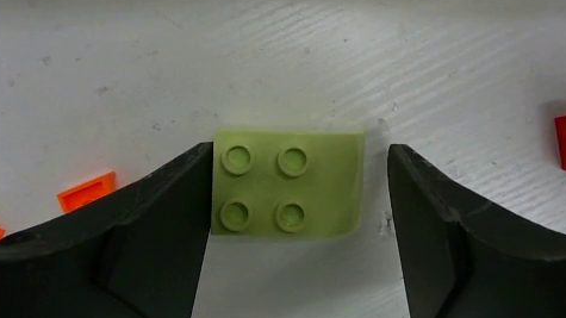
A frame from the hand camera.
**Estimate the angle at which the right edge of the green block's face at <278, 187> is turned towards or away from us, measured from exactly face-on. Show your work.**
Normal (right, down, forward): x=0.01, y=0.13, z=-0.99
Result: 0 deg

